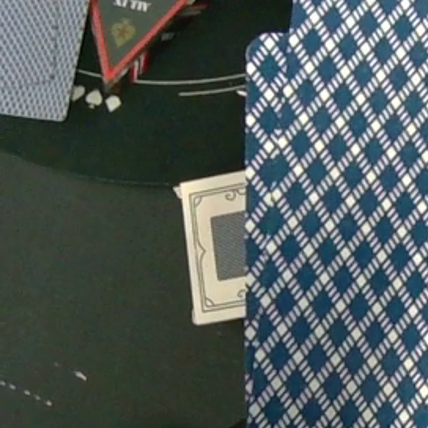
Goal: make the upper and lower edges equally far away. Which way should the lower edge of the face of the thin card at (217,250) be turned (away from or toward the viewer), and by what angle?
Turn it 4 degrees away from the viewer.
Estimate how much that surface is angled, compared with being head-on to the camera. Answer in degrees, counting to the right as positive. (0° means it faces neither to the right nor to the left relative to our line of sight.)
-32
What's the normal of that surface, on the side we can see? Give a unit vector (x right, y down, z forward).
[-0.53, -0.12, -0.84]
